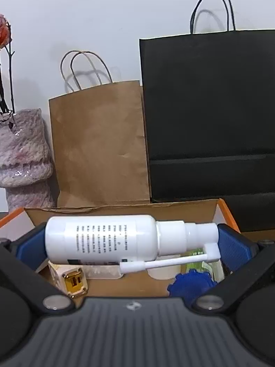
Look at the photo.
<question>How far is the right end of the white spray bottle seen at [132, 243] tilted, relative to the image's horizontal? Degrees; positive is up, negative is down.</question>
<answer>-2</answer>
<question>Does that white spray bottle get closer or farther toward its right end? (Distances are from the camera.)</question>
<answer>Farther</answer>
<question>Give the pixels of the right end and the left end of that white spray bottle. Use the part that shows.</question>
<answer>[221, 242] and [44, 237]</answer>
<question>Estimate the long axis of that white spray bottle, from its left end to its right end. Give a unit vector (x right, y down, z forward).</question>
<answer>[0.98, 0.07, 0.19]</answer>
